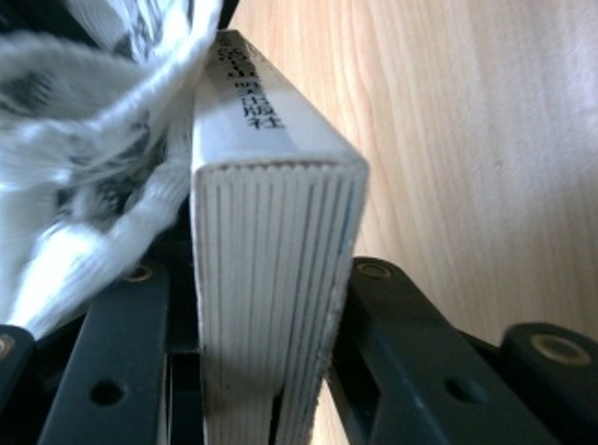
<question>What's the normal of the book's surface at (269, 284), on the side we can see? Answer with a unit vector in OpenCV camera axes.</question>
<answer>(0.19, 0.48, -0.86)</answer>
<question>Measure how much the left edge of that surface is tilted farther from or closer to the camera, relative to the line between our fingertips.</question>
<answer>Farther from the camera by 1°.</answer>
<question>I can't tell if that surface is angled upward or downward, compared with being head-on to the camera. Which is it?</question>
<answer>Downward.</answer>
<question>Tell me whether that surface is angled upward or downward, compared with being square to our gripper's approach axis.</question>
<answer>Downward.</answer>
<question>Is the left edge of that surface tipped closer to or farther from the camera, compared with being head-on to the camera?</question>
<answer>Closer to the camera.</answer>
